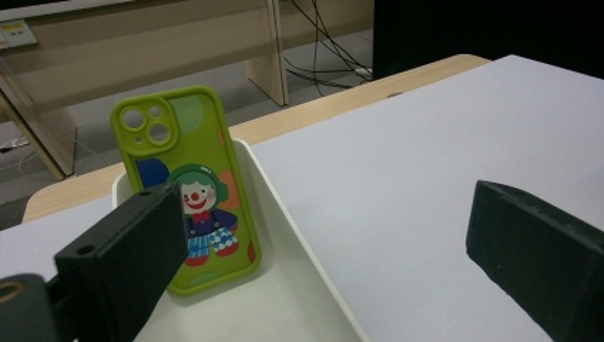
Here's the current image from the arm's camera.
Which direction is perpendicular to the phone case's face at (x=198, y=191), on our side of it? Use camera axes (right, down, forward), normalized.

x=0.33, y=0.10, z=-0.94

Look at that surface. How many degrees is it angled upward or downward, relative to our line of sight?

10° down

